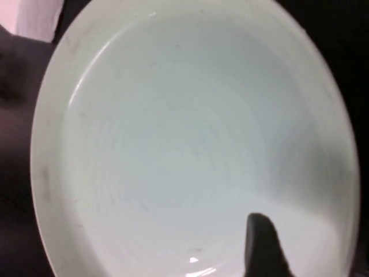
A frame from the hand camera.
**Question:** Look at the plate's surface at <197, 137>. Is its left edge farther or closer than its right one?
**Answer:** farther

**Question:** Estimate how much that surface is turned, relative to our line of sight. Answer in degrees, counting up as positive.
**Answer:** -2

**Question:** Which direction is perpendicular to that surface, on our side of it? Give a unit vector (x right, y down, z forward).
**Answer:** [-0.58, 0.04, -0.82]

